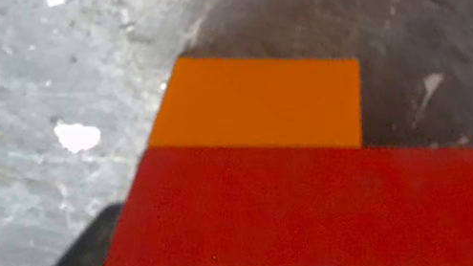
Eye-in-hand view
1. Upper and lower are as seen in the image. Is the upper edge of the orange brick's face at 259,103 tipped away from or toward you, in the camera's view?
Away from me.
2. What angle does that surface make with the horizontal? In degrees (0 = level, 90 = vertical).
81°.
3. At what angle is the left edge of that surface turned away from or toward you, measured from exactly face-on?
4° away from me.
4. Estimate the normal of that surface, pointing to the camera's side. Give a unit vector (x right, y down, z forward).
x=-0.07, y=-0.62, z=-0.78
